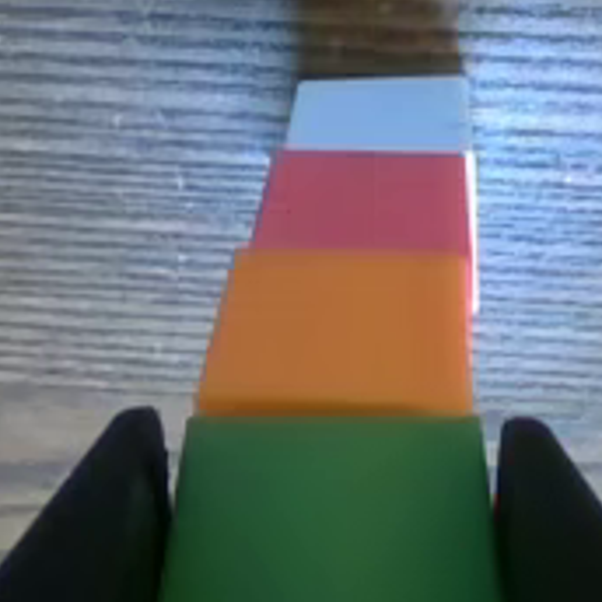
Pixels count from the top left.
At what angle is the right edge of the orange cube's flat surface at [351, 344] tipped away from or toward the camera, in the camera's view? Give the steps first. Normal (right, down, forward): x=0.00, y=-0.82, z=-0.57
Result: away by 3 deg
